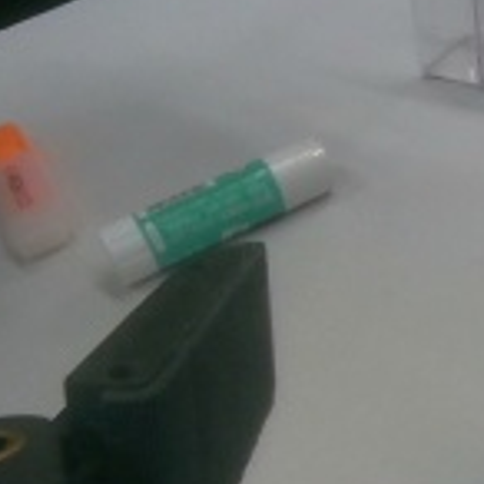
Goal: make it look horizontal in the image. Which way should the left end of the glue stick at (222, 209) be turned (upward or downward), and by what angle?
Turn it 25 degrees up
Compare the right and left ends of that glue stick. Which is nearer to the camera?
Left
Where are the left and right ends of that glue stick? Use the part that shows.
(109, 261) and (328, 161)
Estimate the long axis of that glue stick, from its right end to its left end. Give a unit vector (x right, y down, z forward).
[-0.88, 0.44, -0.17]
